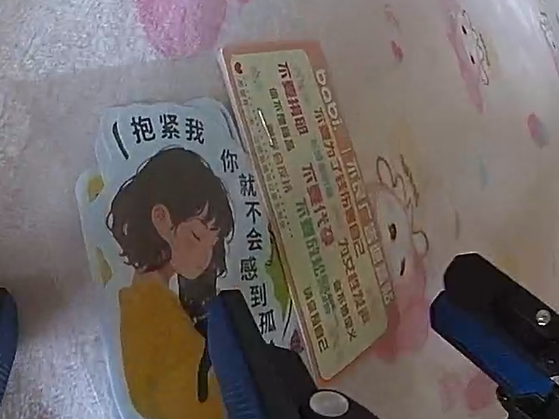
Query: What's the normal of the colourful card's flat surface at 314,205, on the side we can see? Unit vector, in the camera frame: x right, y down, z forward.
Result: (0.77, -0.10, -0.63)
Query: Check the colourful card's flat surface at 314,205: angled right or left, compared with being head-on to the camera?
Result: Right.
